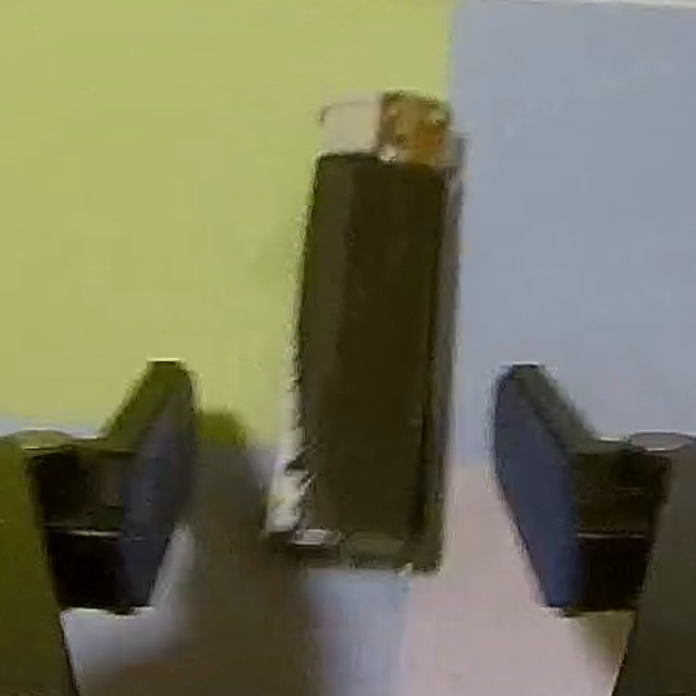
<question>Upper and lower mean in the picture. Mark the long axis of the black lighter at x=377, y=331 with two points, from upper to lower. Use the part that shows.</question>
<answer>x=389, y=91 and x=365, y=569</answer>
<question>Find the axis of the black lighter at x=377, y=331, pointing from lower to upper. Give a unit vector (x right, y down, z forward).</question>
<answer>x=0.06, y=-0.90, z=0.43</answer>
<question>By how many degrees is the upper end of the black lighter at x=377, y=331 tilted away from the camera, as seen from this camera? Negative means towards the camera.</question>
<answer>28</answer>
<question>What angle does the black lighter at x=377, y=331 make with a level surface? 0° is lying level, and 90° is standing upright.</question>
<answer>1 degree</answer>
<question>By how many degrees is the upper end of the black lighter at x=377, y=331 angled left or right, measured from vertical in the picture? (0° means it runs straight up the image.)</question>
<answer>3 degrees right</answer>
